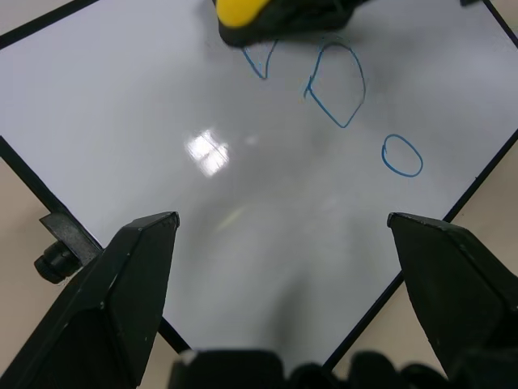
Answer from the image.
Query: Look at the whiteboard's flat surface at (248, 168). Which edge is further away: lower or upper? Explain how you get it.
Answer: Normal (right, down, forward): (0.27, -0.16, -0.95)
Result: Upper
